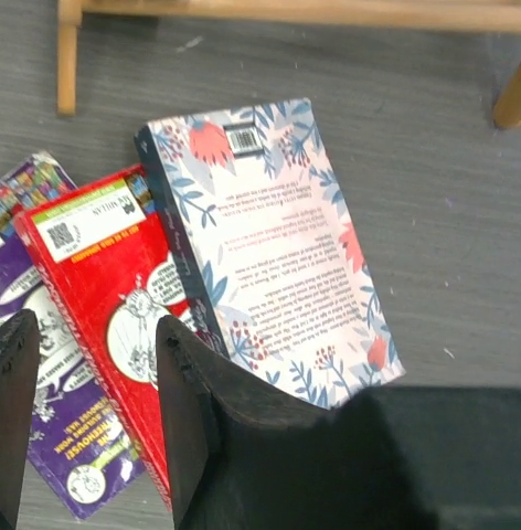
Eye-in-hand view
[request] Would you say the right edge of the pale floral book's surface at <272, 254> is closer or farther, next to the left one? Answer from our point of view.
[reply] farther
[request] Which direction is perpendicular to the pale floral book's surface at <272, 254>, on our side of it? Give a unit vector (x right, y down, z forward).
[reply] x=0.61, y=-0.22, z=-0.76
